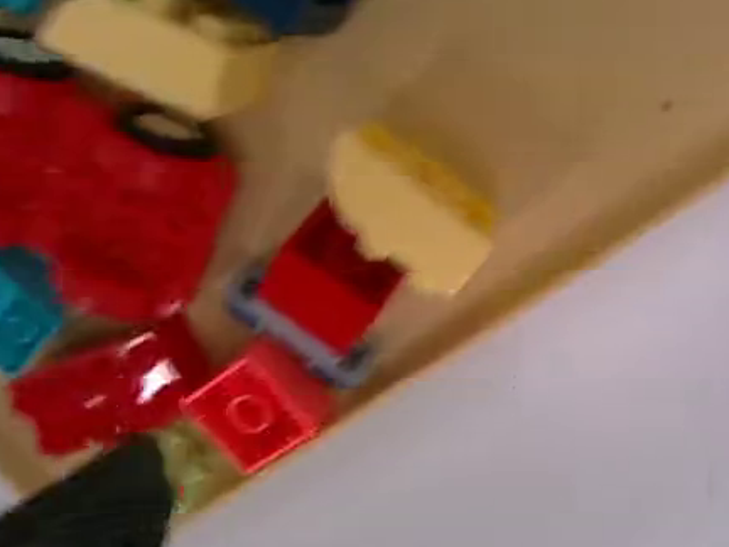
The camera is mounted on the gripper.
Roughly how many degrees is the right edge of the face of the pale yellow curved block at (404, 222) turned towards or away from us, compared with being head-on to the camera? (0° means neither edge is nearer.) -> 12° towards.
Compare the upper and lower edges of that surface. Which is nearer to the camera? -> Upper.
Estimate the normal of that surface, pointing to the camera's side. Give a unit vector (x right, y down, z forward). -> [-0.26, 0.37, -0.89]
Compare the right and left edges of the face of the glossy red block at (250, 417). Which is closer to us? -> Right.
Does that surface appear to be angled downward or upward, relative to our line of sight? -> Down.
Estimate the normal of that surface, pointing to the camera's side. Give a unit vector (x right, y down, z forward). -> [-0.21, 0.34, -0.92]
